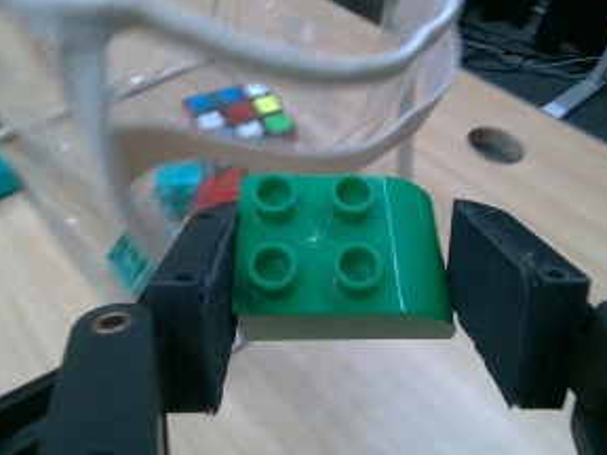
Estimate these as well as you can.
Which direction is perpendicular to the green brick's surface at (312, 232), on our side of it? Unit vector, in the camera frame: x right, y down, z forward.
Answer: x=0.01, y=-0.48, z=-0.88
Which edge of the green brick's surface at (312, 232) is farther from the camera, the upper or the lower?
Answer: The upper edge.
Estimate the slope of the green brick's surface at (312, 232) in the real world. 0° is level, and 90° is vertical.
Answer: 12°.
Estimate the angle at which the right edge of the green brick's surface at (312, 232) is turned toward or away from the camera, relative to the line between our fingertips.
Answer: Away from the camera by 1°.
